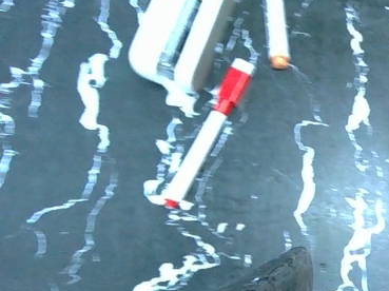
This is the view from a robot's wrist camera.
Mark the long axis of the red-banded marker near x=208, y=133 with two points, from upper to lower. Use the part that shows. x=249, y=62 and x=167, y=206
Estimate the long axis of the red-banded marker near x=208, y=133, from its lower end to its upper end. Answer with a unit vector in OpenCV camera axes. x=0.47, y=-0.88, z=0.05
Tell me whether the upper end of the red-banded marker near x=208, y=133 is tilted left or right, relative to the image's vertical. right
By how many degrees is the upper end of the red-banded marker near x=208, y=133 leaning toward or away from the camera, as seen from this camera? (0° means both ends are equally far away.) 5° away from the camera
